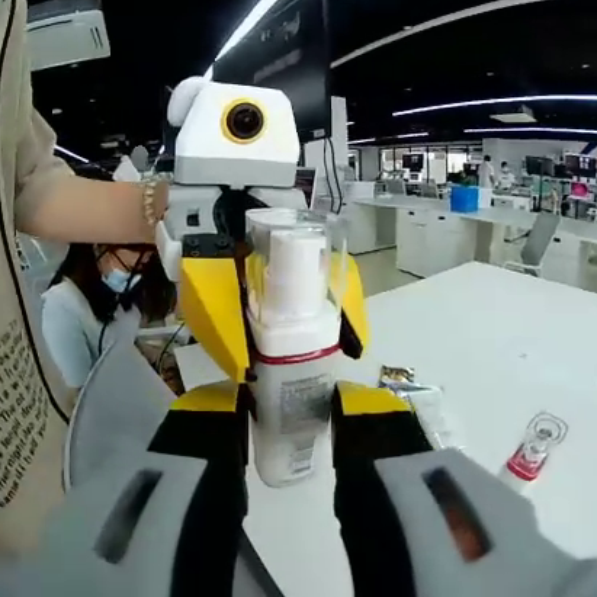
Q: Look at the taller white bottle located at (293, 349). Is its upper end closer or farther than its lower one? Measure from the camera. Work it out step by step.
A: Ends: upper (297, 208); lower (289, 486)
Axis, lower to upper (right, down, forward): x=0.03, y=-0.95, z=-0.32
Result: closer
